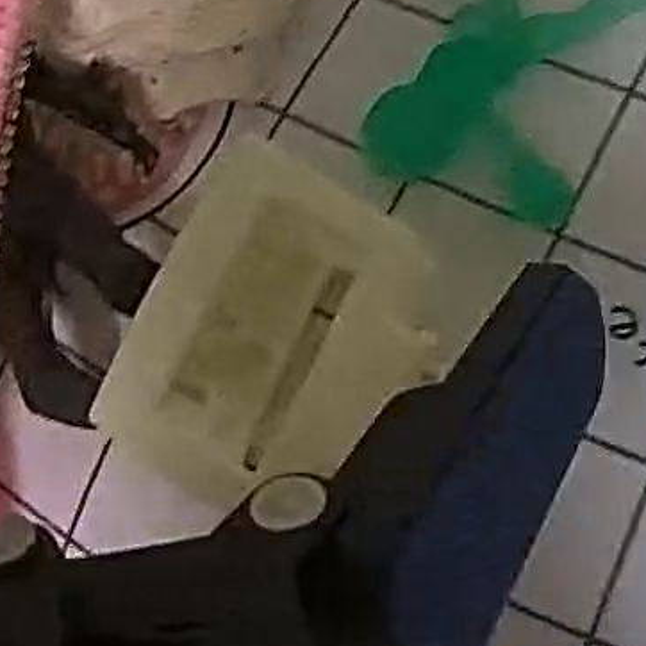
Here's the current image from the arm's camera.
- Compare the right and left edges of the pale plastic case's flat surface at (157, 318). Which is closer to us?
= the right edge
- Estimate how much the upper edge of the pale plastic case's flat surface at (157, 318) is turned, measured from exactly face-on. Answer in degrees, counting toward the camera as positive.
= -12
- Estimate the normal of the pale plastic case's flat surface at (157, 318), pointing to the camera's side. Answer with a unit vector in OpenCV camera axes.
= (-0.14, -0.19, -0.97)
